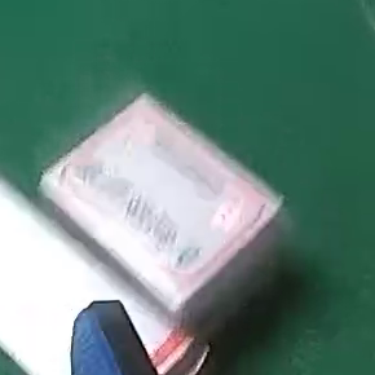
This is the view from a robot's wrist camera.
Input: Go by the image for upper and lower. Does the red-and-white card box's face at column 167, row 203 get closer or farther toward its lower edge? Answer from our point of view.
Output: closer
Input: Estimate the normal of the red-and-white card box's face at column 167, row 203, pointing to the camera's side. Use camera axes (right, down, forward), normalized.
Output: (0.03, -0.53, -0.85)
